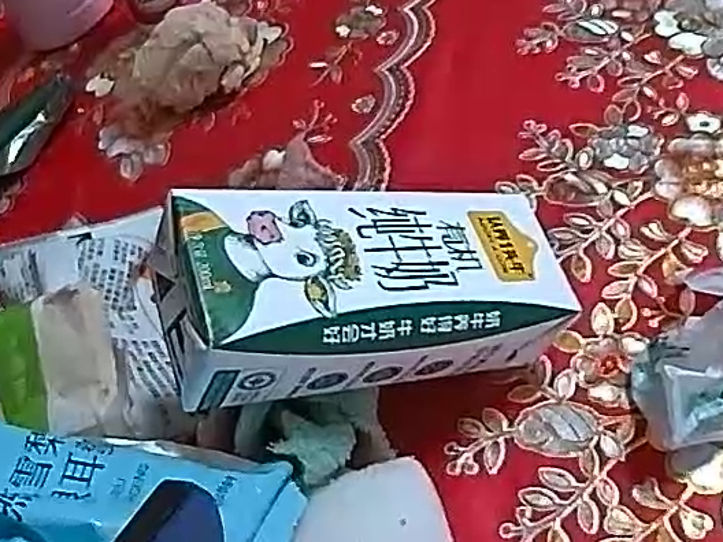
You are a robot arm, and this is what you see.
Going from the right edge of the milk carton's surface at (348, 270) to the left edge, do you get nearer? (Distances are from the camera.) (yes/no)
Yes
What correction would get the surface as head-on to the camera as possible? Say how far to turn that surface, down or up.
Turn it 38° down
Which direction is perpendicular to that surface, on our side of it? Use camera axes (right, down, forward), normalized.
[0.38, -0.58, -0.73]
